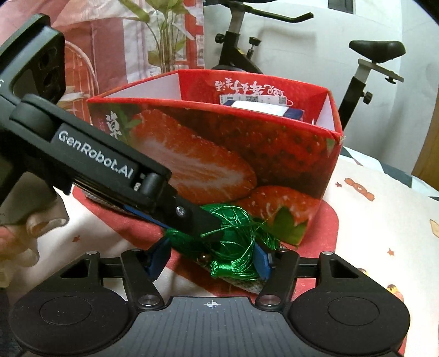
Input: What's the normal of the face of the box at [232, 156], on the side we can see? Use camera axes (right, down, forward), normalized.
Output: (-0.45, 0.53, -0.72)
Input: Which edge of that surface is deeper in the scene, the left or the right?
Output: Left
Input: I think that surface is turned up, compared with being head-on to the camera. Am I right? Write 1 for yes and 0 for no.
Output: 0
